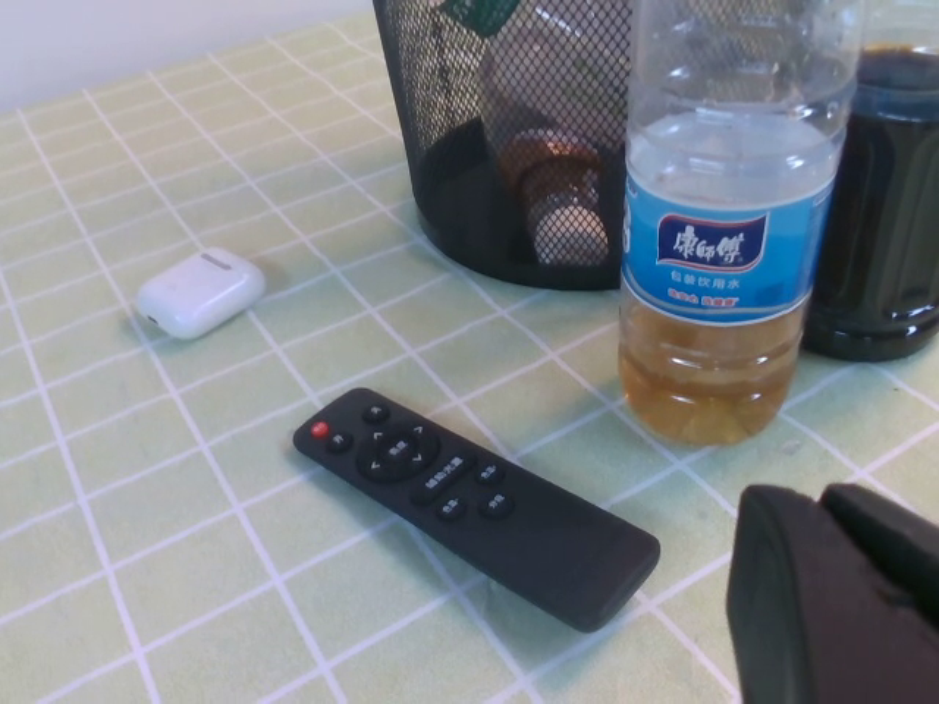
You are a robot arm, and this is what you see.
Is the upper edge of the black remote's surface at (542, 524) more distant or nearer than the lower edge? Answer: More distant
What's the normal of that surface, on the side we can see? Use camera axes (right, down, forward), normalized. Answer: x=-0.17, y=-0.75, z=-0.64
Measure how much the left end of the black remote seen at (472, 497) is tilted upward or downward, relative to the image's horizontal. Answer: 32° up
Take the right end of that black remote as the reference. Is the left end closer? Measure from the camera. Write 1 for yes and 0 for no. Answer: 0
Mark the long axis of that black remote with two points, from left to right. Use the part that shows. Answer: (316, 398) and (636, 602)
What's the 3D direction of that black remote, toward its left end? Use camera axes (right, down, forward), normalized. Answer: x=-0.71, y=-0.35, z=0.62
